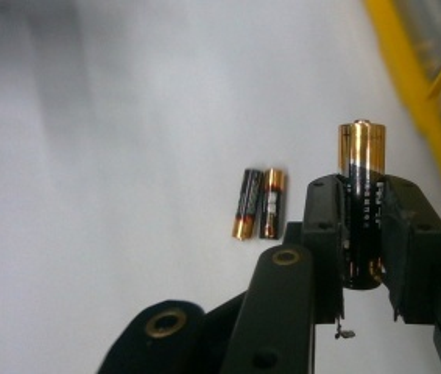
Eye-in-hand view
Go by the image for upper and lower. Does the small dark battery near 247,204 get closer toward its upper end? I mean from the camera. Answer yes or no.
no
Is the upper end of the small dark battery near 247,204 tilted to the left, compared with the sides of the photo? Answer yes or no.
no
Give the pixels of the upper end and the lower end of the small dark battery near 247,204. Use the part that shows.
253,169 and 241,239
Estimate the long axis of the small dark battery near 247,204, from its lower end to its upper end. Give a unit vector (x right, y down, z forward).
[0.18, -0.97, 0.18]
